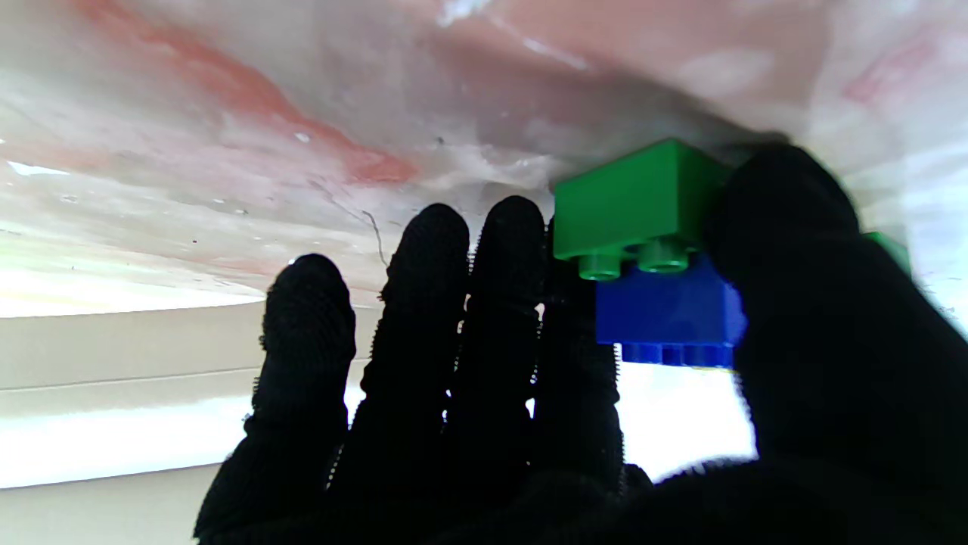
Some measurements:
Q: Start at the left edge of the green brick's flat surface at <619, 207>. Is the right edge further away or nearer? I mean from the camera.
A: Nearer.
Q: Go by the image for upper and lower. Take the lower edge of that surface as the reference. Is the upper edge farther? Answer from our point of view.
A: Yes.
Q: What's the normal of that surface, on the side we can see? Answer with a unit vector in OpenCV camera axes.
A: [-0.78, -0.10, -0.61]
